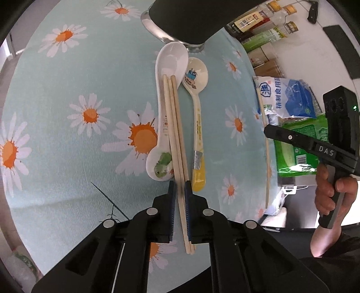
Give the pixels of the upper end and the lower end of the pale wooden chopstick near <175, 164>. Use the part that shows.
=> <165, 74> and <188, 253>
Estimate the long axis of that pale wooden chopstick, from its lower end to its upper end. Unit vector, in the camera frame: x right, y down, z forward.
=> (-0.13, -0.99, 0.01)
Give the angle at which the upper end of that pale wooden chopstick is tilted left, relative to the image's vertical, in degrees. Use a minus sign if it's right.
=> 8
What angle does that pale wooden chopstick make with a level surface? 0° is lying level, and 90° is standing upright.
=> 4 deg
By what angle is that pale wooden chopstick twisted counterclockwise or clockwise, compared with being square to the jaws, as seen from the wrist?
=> 8 deg counterclockwise
